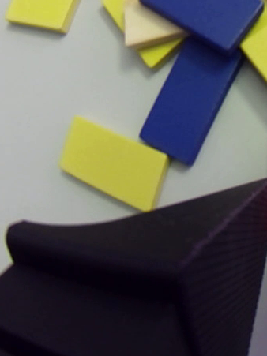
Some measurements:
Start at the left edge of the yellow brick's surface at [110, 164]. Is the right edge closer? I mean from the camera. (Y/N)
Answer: Y
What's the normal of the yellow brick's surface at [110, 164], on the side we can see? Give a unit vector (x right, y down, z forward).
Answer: [-0.44, 0.01, -0.90]
